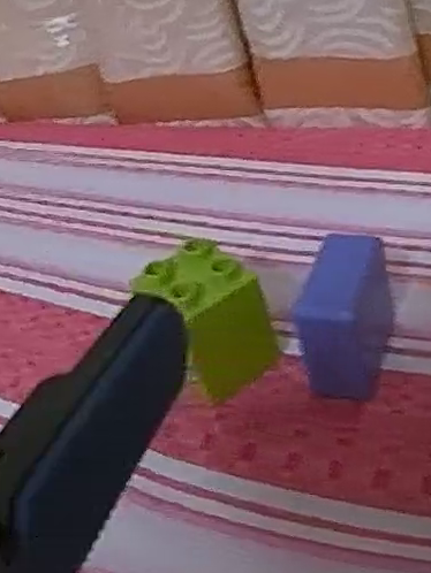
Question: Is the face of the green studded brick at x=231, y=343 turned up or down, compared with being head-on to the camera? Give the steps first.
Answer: Normal (right, down, forward): x=0.51, y=0.42, z=-0.75
Result: Down

